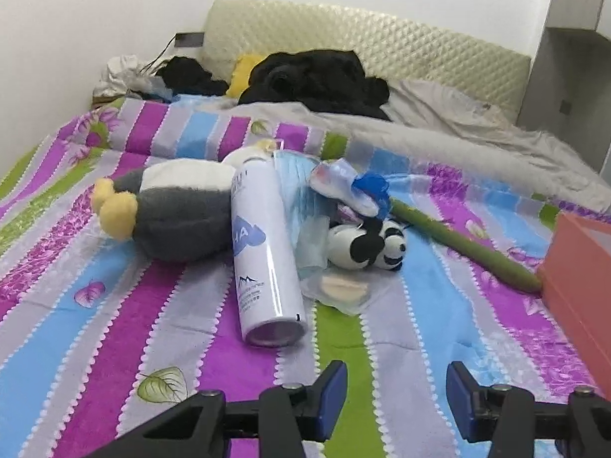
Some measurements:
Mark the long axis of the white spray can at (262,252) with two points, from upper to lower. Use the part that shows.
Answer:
(254,158) and (277,346)
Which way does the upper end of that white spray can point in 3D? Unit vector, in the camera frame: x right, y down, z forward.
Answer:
(-0.16, -0.75, 0.64)
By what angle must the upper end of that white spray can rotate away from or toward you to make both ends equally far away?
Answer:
Turn it 41° toward me
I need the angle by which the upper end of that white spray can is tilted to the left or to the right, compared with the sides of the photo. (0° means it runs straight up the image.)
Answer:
7° to the left
